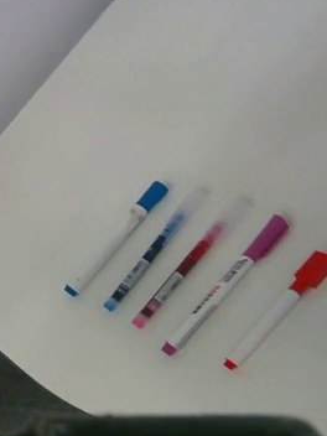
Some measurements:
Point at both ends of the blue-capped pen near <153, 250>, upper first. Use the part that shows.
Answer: <203, 187> and <107, 310>
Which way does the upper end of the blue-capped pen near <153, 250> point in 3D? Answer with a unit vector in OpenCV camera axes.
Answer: x=0.53, y=-0.76, z=0.37
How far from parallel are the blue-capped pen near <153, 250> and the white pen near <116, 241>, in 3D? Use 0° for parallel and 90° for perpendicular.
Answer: 7 degrees
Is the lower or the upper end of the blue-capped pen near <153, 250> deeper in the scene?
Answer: upper
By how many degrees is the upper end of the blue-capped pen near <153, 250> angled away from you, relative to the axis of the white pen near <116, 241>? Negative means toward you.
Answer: 7
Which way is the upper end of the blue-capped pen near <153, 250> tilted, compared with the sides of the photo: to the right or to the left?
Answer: right
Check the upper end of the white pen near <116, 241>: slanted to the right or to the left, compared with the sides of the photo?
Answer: right
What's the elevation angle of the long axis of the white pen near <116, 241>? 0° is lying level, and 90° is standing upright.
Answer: 2 degrees
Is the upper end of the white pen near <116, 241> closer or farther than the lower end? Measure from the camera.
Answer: farther
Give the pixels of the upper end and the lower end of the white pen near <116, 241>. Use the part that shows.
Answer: <163, 182> and <71, 296>
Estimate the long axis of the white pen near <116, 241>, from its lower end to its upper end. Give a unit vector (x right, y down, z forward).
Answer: x=0.57, y=-0.78, z=0.26
